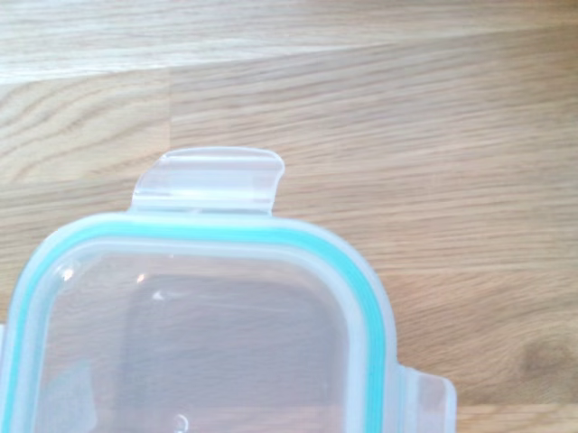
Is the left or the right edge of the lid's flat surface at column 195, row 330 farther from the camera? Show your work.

Normal (right, down, forward): (-0.14, -0.14, -0.98)
Result: Left.

